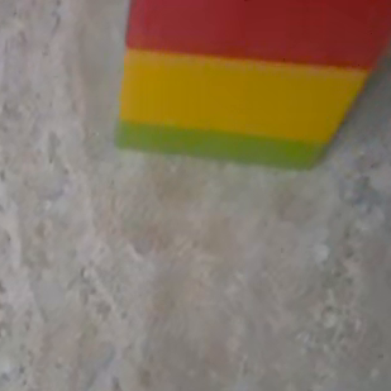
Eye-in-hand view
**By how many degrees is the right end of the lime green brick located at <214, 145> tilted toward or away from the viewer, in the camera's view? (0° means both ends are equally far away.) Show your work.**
Ends: right <320, 157>; left <115, 134>
Axis, left to right (right, down, forward): (0.98, 0.22, 0.00)
Result: 0°

